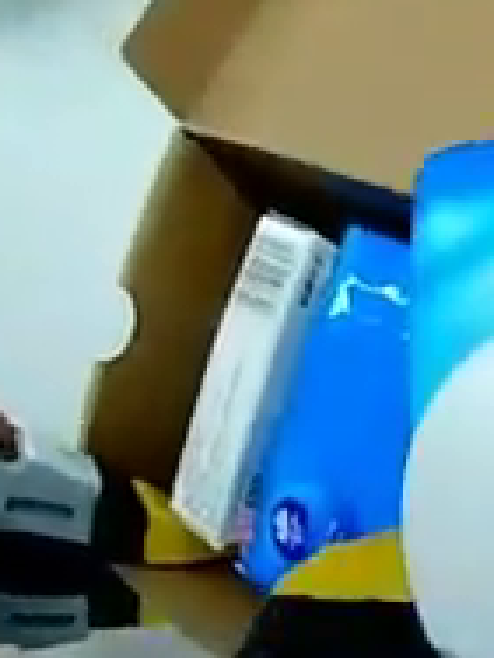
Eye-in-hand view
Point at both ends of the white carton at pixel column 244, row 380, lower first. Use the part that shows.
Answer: column 197, row 537 and column 303, row 226
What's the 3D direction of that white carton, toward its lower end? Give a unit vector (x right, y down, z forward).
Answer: (-0.38, 0.92, 0.10)
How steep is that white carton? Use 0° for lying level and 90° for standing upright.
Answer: 0°
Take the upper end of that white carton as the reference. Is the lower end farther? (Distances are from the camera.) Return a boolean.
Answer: true
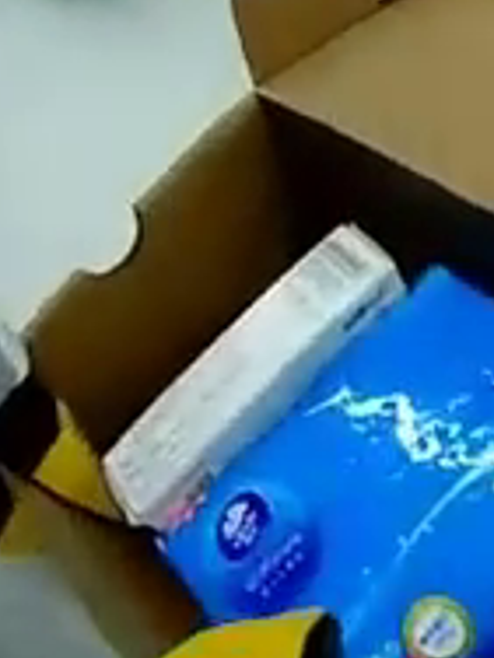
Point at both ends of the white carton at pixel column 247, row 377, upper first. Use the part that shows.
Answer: column 379, row 247 and column 123, row 512
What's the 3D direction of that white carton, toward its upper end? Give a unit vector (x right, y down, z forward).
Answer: (0.72, -0.69, 0.03)
